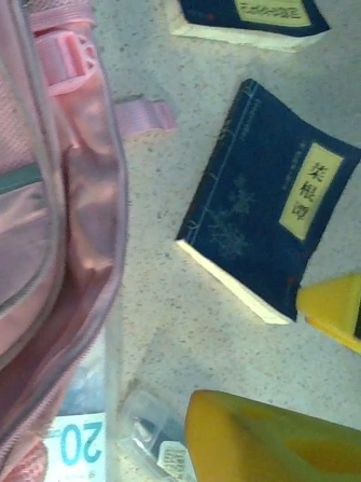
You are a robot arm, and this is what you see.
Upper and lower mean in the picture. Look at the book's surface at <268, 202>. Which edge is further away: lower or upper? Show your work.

Normal (right, down, forward): (0.71, -0.15, -0.69)
Result: upper

